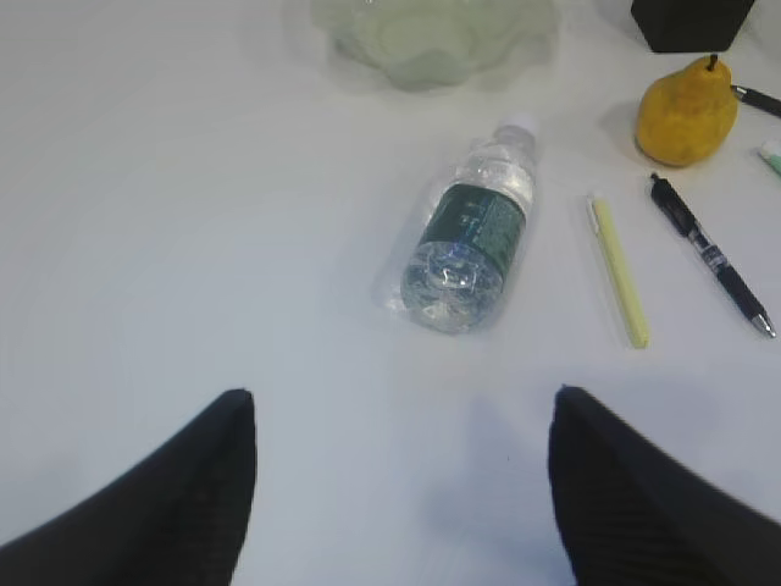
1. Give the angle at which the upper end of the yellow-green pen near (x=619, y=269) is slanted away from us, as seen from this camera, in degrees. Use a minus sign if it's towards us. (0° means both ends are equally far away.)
30
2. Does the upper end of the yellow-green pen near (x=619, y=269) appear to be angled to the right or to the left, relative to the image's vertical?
left
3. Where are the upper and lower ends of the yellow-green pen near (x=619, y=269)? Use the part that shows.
(x=594, y=194) and (x=644, y=347)
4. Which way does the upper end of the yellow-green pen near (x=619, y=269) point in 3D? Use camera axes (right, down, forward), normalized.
x=-0.06, y=-0.85, z=0.52
